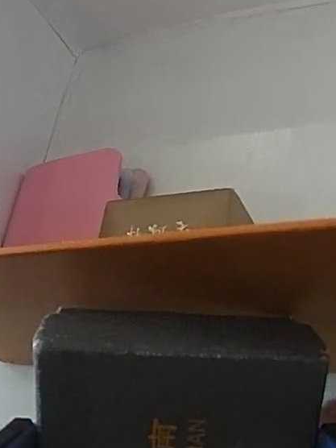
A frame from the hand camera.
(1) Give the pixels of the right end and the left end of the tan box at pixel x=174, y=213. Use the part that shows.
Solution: x=251, y=204 and x=98, y=222
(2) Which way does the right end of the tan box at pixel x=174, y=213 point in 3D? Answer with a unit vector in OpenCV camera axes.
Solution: [0.90, -0.09, -0.43]
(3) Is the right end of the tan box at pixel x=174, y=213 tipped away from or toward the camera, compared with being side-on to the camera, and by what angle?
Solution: 25 deg toward
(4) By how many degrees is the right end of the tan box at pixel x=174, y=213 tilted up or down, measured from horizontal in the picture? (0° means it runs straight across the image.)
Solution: 6 deg up
